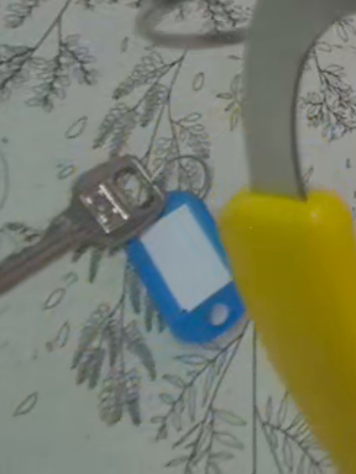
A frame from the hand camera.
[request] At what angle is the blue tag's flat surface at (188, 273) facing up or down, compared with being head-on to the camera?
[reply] 18° up
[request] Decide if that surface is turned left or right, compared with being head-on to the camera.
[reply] right
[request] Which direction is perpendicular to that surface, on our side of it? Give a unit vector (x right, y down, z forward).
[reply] (0.31, -0.32, -0.90)
